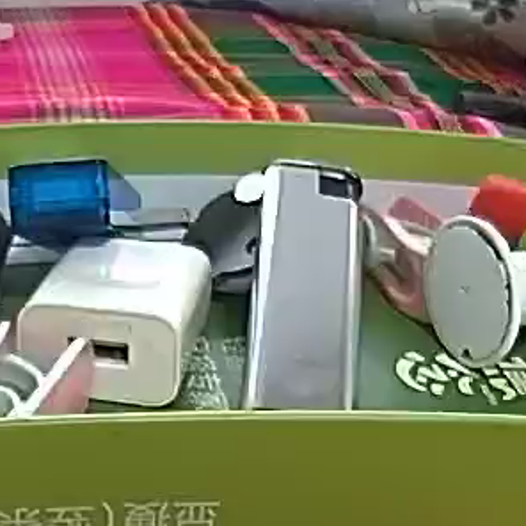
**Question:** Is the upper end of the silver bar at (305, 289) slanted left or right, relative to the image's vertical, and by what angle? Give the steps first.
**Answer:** Ends: upper (313, 165); lower (294, 414)
Result: 4 degrees right

